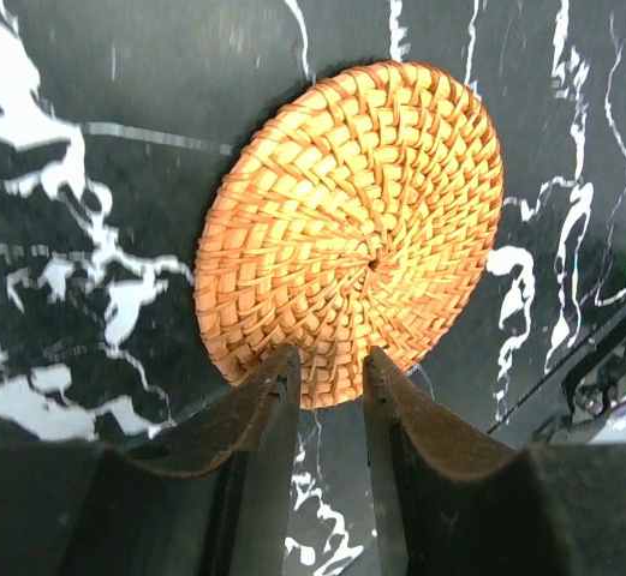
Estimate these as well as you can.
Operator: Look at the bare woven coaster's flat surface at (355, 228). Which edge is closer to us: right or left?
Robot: the left edge
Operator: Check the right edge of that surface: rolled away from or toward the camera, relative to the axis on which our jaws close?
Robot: away from the camera
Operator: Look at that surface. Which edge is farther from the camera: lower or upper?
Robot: the lower edge
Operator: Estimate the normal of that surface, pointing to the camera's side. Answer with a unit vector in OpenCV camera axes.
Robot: [0.50, 0.44, -0.74]
